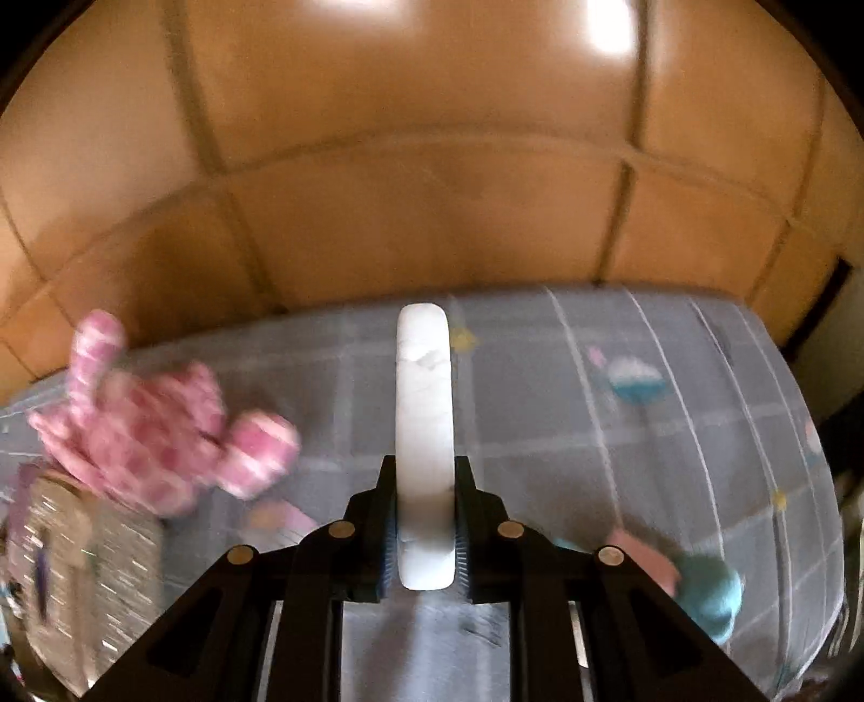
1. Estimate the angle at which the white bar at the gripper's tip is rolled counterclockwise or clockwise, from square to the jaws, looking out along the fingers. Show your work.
Ends: upper (424, 303); lower (425, 590)
Axis, lower to upper (right, down, forward): [-0.01, -0.91, 0.41]
Fingers: [-0.02, -0.18, 0.98]
Result: 0°
